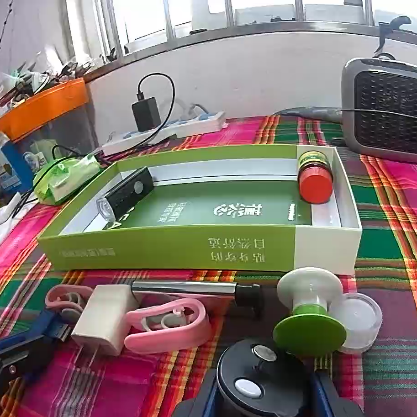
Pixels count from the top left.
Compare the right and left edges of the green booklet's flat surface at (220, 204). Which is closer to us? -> Right.
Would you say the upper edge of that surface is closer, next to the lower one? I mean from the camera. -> No.
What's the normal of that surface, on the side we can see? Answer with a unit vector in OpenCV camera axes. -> (-0.17, -0.85, -0.50)
